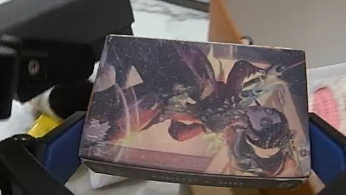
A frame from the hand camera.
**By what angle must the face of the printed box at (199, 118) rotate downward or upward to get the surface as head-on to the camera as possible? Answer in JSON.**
{"turn": "down", "degrees": 23}

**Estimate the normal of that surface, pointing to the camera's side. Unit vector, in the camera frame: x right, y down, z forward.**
(-0.04, -0.45, -0.89)

